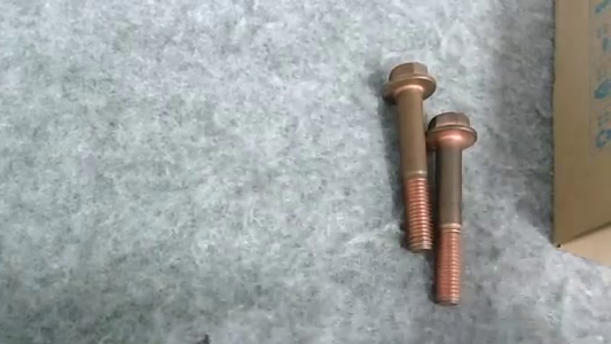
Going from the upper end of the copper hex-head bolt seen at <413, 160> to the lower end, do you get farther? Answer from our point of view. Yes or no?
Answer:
no
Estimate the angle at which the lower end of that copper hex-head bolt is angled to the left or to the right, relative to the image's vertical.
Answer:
5 deg to the right
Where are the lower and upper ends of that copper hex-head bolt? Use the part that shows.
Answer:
<421, 251> and <405, 63>
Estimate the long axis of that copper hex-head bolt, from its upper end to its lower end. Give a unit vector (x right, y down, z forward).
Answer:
(0.04, 0.90, -0.44)
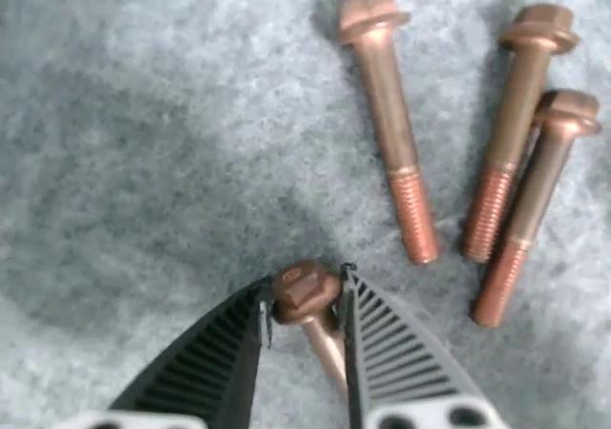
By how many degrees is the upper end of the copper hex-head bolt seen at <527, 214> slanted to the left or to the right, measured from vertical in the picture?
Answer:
21 deg to the right
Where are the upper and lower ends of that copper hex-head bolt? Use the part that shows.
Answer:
<575, 91> and <483, 325>
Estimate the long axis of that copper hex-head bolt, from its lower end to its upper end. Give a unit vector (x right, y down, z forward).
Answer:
(0.33, -0.94, -0.06)
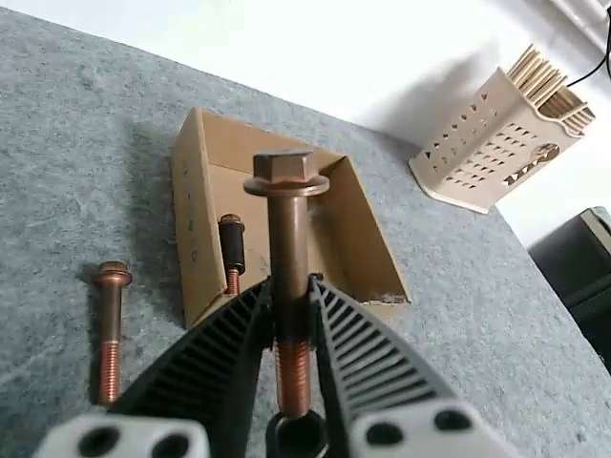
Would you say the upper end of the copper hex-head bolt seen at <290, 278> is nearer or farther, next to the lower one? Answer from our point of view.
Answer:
nearer
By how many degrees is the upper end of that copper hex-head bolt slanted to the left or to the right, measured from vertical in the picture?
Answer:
2 deg to the left
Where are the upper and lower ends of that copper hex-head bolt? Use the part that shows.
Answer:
<285, 149> and <294, 416>
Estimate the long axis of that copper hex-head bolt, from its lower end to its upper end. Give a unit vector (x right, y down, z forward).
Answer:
(-0.02, -0.95, -0.30)
